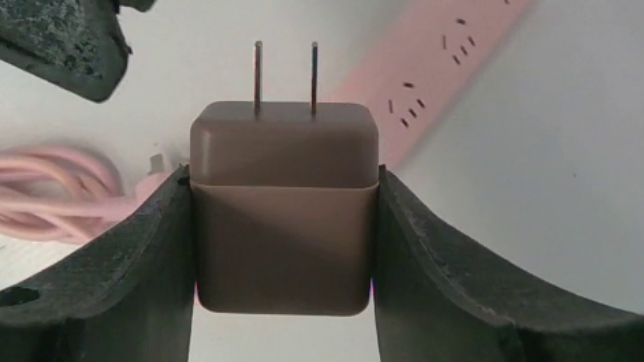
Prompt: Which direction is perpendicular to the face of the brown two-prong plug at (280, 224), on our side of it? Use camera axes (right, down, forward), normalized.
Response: x=0.03, y=0.36, z=-0.93

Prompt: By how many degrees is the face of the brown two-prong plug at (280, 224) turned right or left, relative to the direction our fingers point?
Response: Left by 2 degrees.

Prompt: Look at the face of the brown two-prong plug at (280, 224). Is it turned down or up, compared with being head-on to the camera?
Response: Down.

